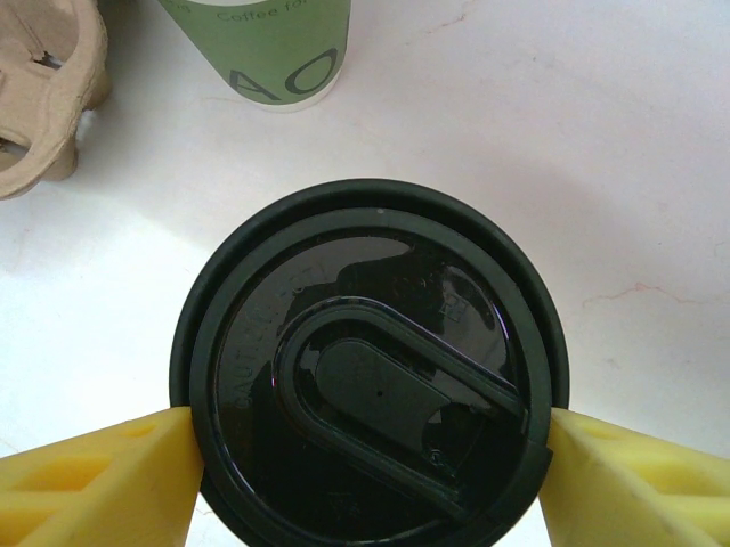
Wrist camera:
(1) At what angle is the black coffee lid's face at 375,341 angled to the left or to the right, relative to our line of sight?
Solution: 3 degrees left
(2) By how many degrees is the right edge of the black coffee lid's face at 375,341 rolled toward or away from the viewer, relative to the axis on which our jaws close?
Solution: 4 degrees toward
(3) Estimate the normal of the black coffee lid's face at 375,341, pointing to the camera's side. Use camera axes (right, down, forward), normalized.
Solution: x=-0.07, y=-0.17, z=-0.98
